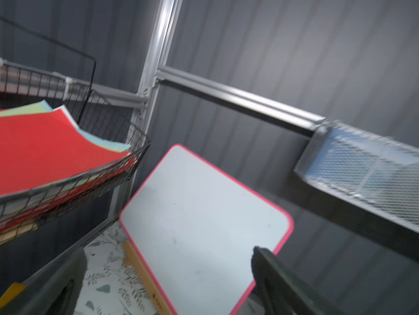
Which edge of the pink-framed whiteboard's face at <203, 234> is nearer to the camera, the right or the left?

right

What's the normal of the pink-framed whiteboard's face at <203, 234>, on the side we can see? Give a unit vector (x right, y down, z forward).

(-0.30, -0.44, -0.85)

